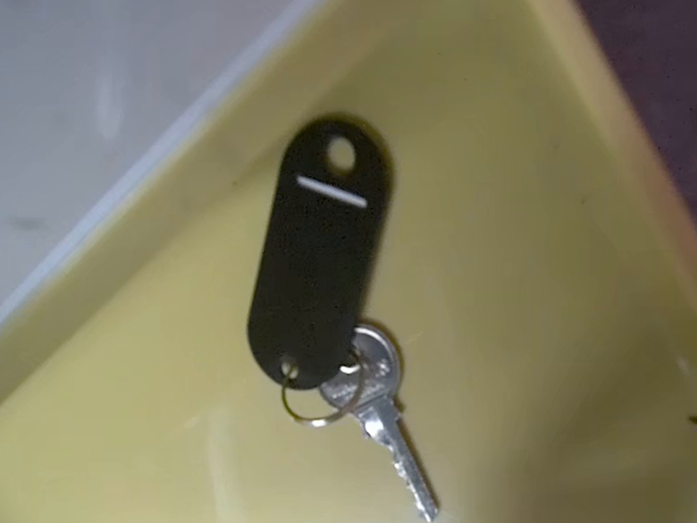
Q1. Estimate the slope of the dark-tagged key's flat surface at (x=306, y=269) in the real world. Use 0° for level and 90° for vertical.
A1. 6 deg

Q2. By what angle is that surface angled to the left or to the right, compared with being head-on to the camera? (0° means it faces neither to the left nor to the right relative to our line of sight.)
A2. 19 deg left

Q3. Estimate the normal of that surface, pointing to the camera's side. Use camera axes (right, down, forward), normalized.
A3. (-0.26, 0.02, -0.96)

